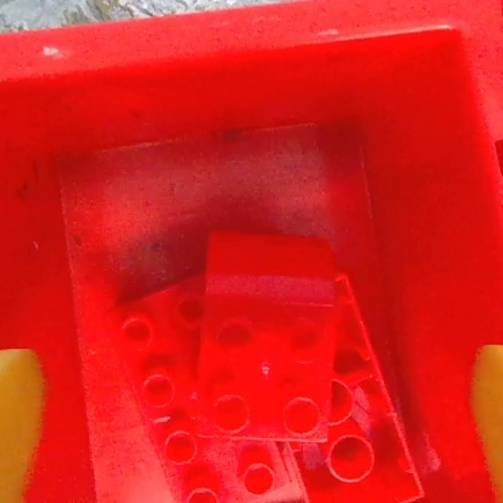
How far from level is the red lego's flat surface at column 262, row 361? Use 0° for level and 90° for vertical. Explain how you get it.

Normal (right, down, forward): [0.01, 0.04, -1.00]
Up: [0.05, 0.03, -1.00]
Result: 2°

